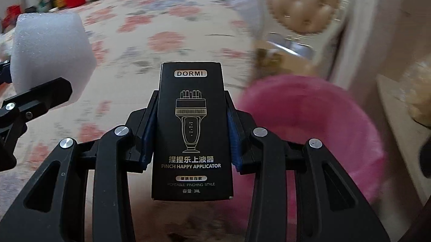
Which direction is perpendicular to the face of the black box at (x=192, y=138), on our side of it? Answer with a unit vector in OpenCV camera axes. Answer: (0.07, -0.33, -0.94)
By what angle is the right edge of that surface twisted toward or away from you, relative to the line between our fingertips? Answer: Toward me by 3°.
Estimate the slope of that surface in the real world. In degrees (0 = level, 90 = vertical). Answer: 19°.
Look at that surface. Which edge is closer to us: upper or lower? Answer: The lower edge.
